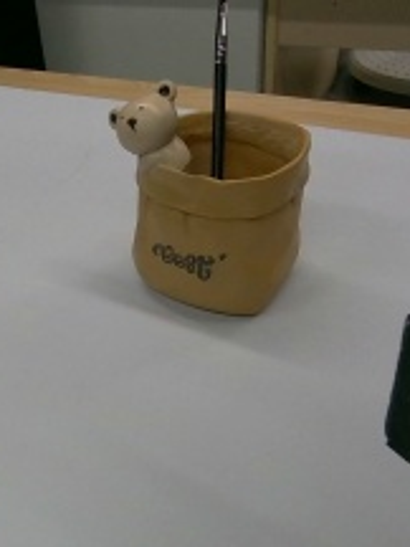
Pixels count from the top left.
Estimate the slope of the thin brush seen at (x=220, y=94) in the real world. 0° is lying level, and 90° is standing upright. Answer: 47 degrees
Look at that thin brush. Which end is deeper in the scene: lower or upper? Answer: upper
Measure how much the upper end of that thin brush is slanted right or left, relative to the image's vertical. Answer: right by 2 degrees
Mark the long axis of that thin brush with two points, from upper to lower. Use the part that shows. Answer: (x=222, y=0) and (x=217, y=178)
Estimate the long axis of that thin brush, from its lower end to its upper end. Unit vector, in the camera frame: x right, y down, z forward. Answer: [0.03, -1.00, 0.07]
